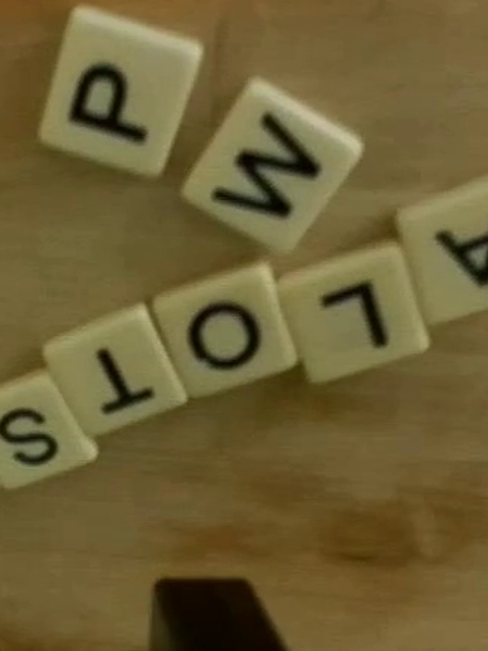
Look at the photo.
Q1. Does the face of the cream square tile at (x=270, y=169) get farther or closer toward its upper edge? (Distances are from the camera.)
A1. Closer.

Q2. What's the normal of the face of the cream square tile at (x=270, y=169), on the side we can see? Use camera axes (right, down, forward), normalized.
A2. (0.04, 0.44, -0.90)

